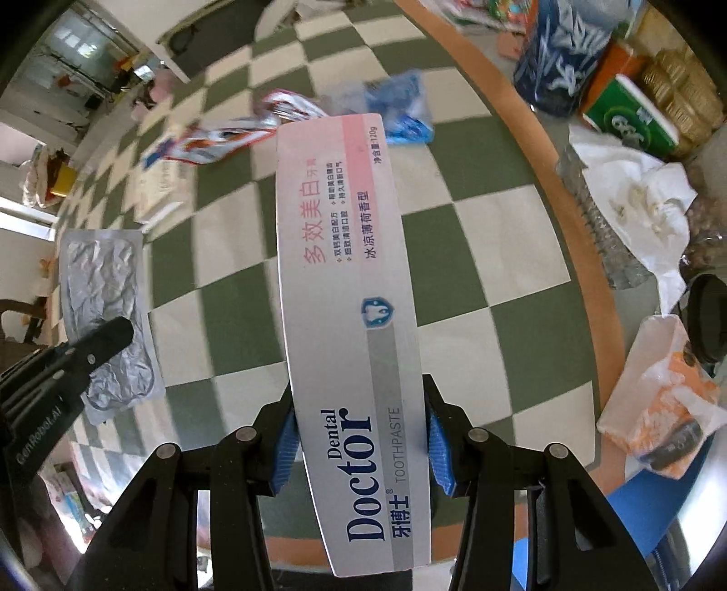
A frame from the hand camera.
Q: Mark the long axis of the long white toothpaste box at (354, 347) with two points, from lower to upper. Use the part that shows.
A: (382, 573) and (330, 117)
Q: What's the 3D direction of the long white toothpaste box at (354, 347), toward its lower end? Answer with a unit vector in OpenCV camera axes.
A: (0.11, 0.99, -0.09)
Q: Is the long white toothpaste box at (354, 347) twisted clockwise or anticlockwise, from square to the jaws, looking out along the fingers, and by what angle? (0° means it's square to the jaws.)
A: Anticlockwise by 7°
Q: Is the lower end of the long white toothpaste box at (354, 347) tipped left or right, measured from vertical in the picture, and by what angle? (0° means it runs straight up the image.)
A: Right by 7°
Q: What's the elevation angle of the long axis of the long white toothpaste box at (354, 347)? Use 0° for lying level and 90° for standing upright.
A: 4°
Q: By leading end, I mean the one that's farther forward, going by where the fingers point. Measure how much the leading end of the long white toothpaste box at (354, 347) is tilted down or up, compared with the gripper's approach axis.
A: Up by 73°
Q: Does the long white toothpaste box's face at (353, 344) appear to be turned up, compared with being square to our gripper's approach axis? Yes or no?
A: Yes
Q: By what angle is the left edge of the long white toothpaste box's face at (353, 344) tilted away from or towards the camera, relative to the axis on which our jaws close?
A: 0°
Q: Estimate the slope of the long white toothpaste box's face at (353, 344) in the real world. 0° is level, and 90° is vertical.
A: 11°
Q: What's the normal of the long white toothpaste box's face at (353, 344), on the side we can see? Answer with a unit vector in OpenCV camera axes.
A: (0.02, -0.09, -1.00)
